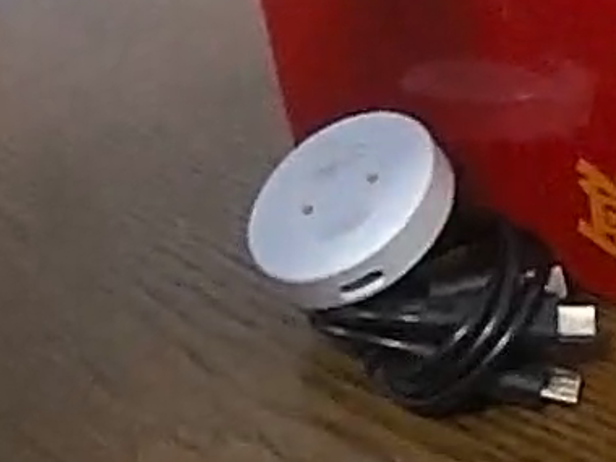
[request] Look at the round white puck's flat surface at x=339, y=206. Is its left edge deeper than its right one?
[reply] Yes.
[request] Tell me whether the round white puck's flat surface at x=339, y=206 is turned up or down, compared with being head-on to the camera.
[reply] Up.
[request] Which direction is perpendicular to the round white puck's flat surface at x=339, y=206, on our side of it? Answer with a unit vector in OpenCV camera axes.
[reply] [-0.50, -0.61, -0.62]
